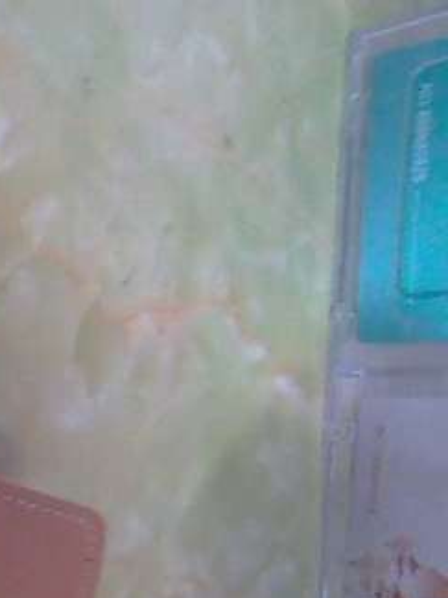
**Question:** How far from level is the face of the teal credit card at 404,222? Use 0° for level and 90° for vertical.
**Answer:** 66 deg

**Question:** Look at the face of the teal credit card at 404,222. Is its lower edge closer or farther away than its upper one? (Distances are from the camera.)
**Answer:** Closer

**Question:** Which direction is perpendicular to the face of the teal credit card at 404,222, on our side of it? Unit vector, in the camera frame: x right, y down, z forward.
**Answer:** x=-0.12, y=-0.11, z=-0.99

